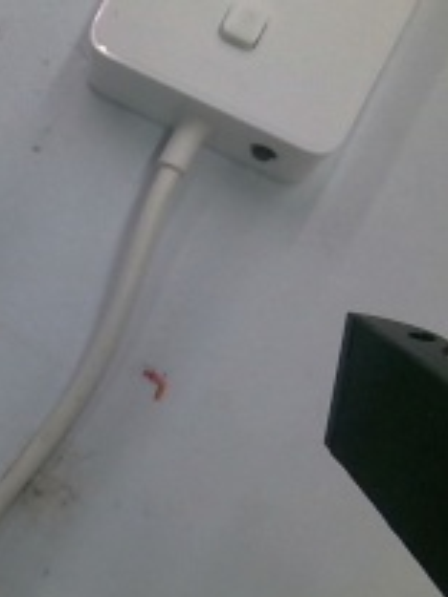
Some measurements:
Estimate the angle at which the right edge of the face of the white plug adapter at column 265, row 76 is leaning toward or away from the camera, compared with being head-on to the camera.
away from the camera by 15°
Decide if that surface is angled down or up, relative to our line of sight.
up
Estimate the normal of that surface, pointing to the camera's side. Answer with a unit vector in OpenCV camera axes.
[0.20, -0.12, -0.97]
